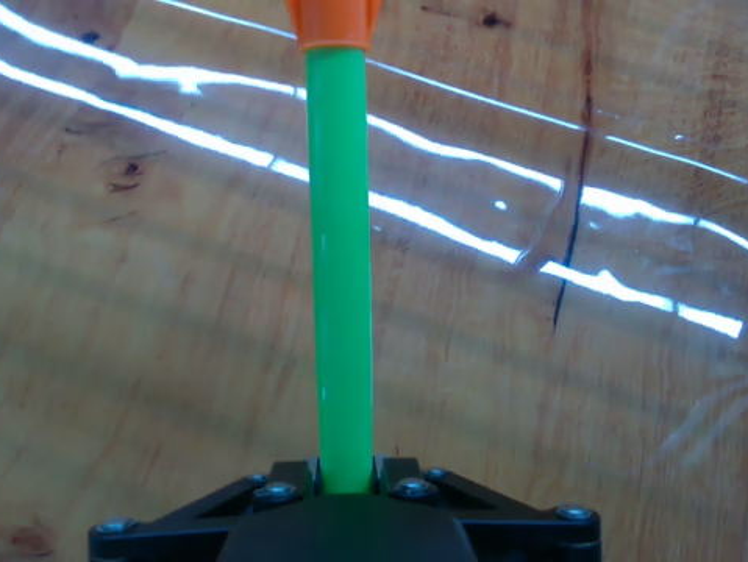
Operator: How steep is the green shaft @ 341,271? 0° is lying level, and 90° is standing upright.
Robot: 28°
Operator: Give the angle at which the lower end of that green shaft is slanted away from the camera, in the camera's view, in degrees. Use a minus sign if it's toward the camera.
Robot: 5
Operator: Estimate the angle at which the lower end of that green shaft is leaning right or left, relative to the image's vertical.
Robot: 2° right
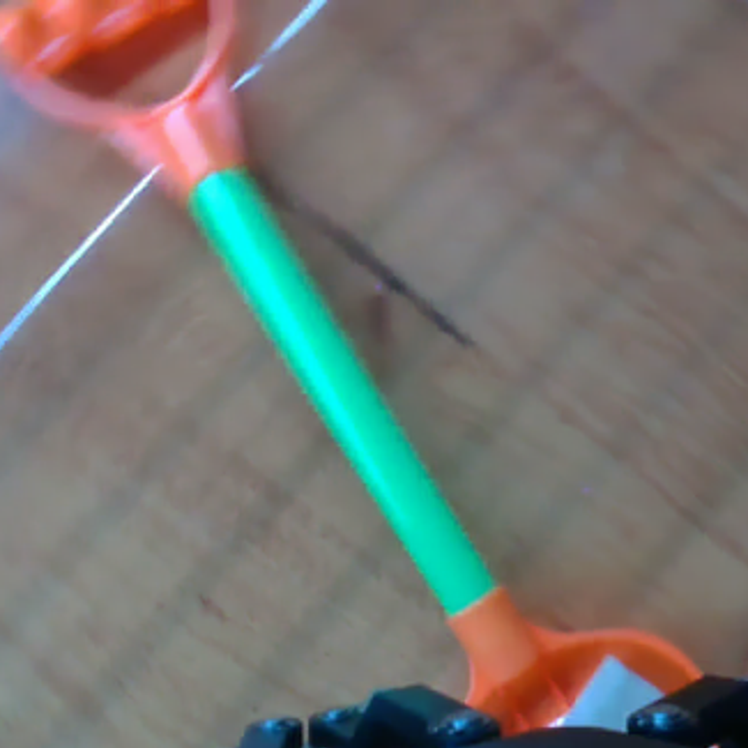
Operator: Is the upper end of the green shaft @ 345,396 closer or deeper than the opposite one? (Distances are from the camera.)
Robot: deeper
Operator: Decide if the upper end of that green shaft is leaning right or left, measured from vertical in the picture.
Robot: left
